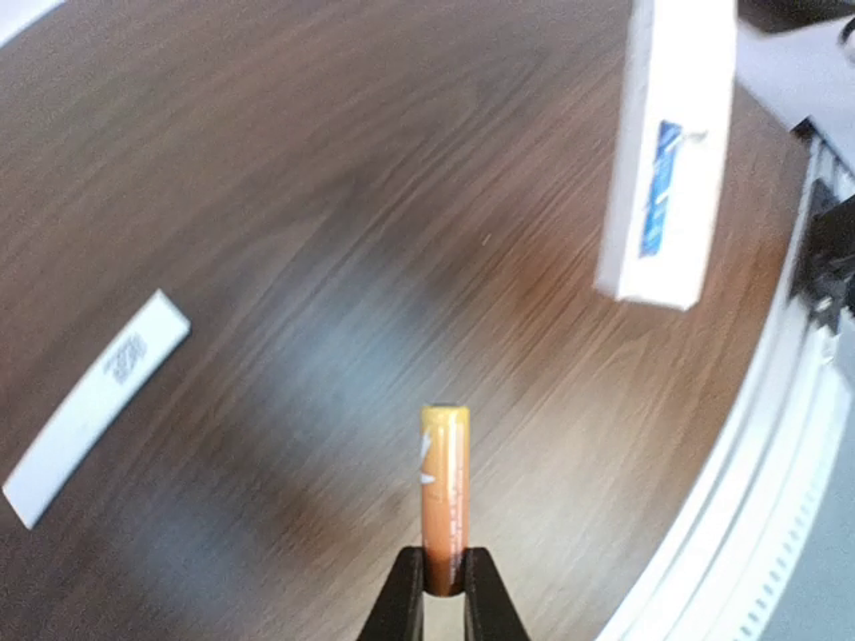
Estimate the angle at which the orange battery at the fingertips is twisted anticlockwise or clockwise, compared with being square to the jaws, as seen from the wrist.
0°
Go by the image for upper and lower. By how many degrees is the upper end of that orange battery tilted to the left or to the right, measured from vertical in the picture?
0°
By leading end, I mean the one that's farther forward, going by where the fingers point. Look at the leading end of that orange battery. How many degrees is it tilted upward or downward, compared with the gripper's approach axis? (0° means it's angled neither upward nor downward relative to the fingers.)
63° upward
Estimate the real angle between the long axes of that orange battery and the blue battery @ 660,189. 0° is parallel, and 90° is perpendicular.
20°
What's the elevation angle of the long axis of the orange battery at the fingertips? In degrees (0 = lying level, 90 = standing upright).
14°
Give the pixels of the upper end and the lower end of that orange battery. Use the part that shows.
445,406 and 443,596
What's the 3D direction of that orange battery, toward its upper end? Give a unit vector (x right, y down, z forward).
[0.01, -1.00, 0.08]
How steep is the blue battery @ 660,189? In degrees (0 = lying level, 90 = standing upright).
32°
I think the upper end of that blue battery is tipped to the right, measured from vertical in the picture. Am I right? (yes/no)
yes
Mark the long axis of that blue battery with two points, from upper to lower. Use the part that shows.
670,121 and 648,257
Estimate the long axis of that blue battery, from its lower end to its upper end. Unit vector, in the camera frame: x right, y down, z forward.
[0.16, -0.96, -0.22]
